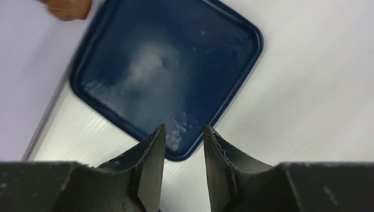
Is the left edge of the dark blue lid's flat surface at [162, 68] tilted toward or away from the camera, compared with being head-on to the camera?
Away

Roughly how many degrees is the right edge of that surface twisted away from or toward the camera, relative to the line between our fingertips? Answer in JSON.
{"direction": "toward", "degrees": 8}

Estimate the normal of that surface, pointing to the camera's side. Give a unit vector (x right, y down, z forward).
x=-0.13, y=0.12, z=-0.98

